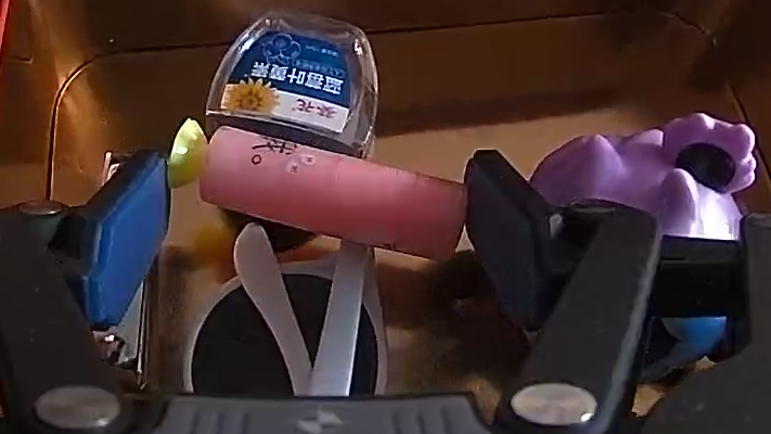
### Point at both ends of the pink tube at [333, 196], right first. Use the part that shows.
[463, 230] and [205, 158]

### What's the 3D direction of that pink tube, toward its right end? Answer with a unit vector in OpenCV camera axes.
(0.96, 0.27, -0.11)

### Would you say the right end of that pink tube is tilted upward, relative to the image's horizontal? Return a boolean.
False

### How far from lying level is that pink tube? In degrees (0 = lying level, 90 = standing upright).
5°

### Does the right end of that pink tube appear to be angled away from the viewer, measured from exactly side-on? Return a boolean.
False

